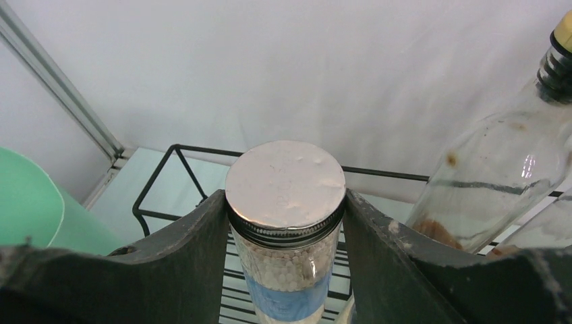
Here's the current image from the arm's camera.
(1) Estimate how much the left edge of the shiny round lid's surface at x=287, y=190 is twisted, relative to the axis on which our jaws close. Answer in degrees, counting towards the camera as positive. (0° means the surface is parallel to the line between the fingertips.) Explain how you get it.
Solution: Normal (right, down, forward): (-0.04, -0.65, -0.76)
Line between the fingertips: (1.00, 0.00, -0.01)
Result: -2
